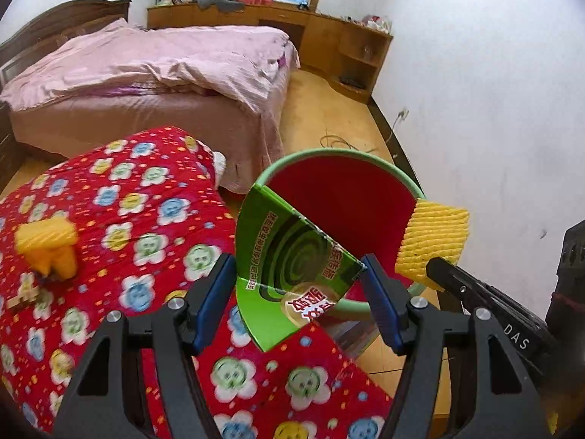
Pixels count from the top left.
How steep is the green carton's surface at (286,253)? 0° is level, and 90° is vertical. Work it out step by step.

Normal (right, down, forward): [-0.10, 0.35, -0.93]
Up: [0.17, -0.63, -0.76]
Result: 62°.

